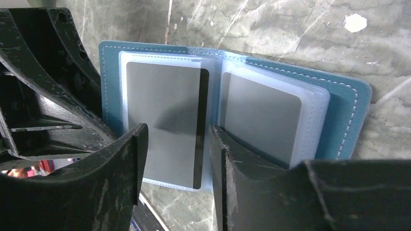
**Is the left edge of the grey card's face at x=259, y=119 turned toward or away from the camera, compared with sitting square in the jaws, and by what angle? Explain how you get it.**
Normal (right, down, forward): [-0.72, 0.22, -0.66]
Line between the fingertips: [1.00, 0.00, 0.07]
Result: Away by 50°

